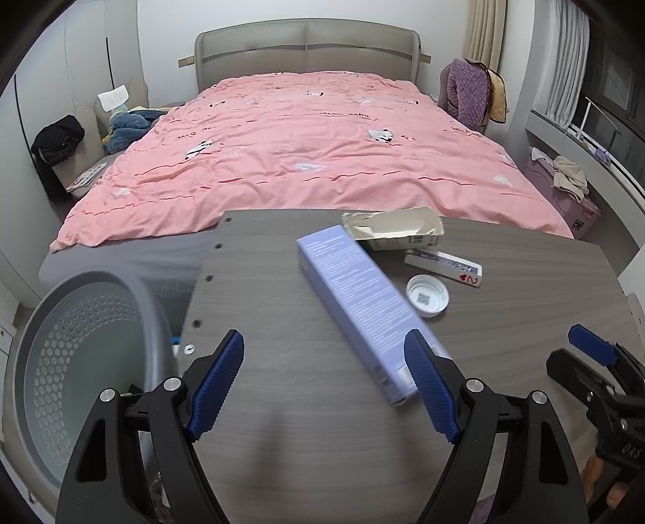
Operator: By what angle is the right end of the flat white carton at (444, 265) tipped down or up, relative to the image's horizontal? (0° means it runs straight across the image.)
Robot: Down by 18°.
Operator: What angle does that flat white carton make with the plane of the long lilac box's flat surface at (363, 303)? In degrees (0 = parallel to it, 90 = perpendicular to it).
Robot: 1°.
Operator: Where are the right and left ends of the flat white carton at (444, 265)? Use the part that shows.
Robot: (482, 278) and (405, 252)
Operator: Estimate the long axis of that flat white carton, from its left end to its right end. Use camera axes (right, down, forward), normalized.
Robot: [0.94, 0.28, -0.19]
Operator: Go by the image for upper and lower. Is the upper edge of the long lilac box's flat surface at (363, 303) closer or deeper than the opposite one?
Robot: Deeper.
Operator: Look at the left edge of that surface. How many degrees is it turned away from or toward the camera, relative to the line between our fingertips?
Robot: Toward the camera by 1°.
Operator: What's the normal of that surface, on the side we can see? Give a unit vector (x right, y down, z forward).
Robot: [0.02, -0.65, -0.76]
